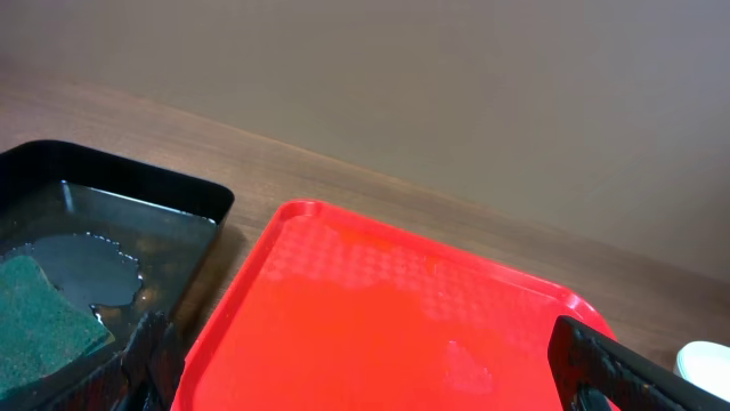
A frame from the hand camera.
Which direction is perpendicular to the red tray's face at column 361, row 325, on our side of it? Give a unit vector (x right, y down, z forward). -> [0.32, -0.82, -0.48]
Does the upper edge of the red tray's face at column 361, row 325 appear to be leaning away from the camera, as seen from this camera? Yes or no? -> yes
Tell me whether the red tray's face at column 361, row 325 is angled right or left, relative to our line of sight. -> right
